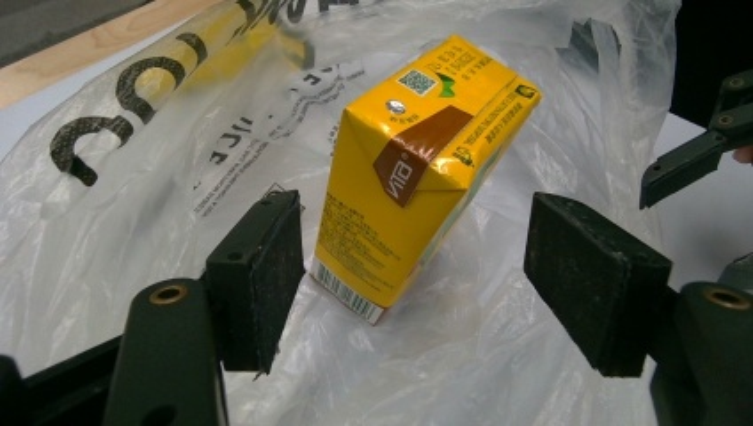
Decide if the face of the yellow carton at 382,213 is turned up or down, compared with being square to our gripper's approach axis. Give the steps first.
Normal (right, down, forward): [-0.53, 0.59, -0.61]
Fingers: [0.00, -0.30, 0.95]
Result: down

